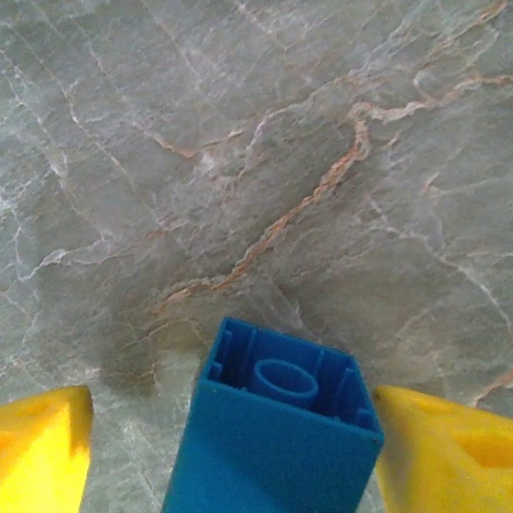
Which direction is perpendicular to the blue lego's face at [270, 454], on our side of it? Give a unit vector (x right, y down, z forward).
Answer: [-0.07, 0.15, -0.99]
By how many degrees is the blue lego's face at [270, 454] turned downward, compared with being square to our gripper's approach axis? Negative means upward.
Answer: -18
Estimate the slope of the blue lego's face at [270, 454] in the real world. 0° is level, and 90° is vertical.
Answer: 2°
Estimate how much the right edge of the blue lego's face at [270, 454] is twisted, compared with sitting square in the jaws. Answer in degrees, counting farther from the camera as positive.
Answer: -8
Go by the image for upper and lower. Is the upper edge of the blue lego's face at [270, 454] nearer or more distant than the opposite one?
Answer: nearer
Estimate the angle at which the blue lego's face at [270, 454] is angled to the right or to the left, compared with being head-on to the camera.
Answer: left by 4°
